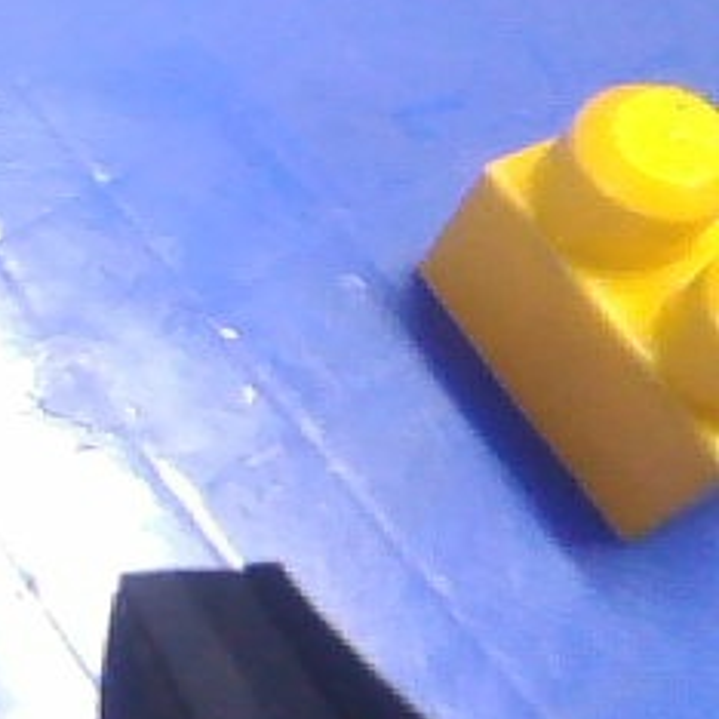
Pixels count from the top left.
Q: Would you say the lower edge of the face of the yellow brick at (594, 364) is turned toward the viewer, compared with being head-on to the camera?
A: no
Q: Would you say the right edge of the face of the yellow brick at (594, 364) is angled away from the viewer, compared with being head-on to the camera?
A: no
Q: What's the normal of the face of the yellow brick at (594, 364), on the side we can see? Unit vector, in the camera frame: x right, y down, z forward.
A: [-0.73, 0.39, -0.57]
